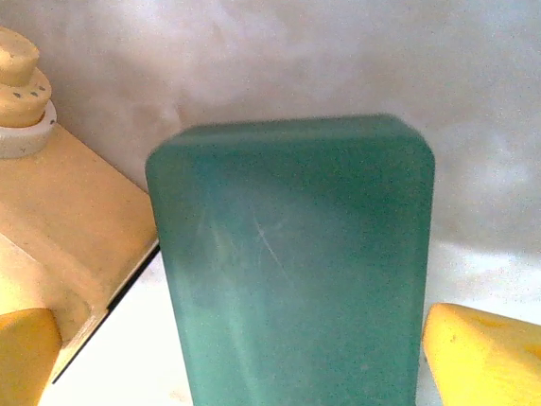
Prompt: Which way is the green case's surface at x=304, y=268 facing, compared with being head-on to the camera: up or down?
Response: down

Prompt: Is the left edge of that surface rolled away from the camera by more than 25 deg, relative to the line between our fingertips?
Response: nope

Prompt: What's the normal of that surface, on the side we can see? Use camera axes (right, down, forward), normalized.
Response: x=-0.15, y=0.39, z=-0.91

